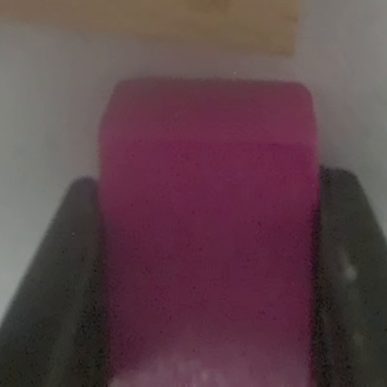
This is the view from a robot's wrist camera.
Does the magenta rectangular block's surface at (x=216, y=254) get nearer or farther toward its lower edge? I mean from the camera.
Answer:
farther
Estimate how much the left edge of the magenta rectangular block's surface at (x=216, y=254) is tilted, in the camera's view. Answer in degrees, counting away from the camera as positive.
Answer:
-2
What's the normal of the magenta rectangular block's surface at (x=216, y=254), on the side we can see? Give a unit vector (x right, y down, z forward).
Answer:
[0.00, 0.50, -0.87]
